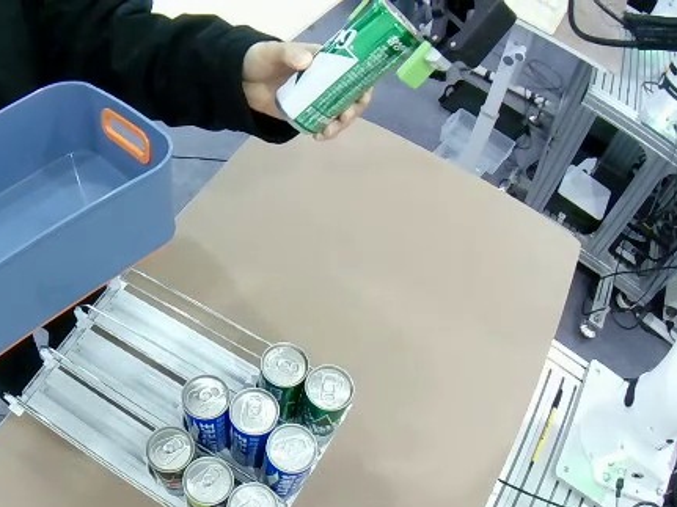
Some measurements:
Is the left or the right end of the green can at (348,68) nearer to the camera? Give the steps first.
Ends: right (407,20); left (290,119)
Axis, left to right (right, down, forward): (0.75, -0.51, -0.43)
Result: the right end

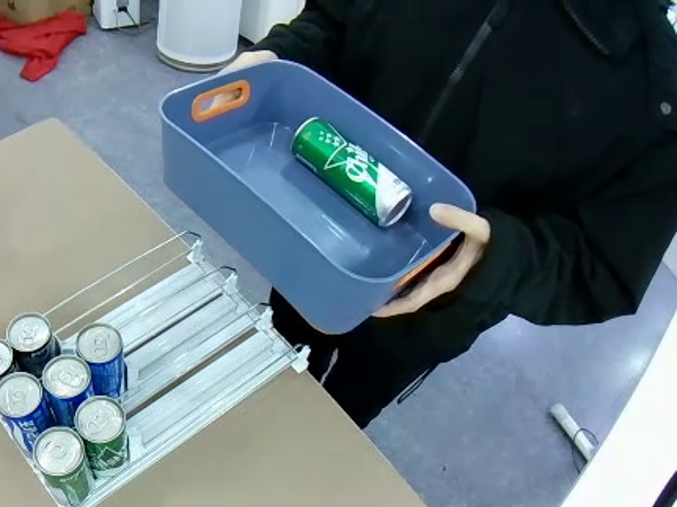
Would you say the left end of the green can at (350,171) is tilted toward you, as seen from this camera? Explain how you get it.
Ends: left (297,129); right (402,215)
Axis, right to left (right, down, forward): (-0.71, -0.65, 0.27)
Result: no

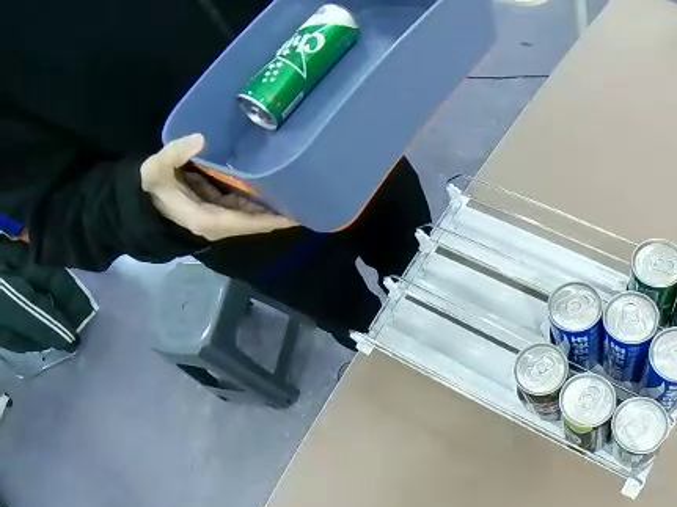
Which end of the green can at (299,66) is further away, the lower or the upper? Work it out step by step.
Ends: upper (351,15); lower (250,119)
Axis, lower to upper (right, down, forward): (0.58, -0.80, 0.16)
Result: the upper end

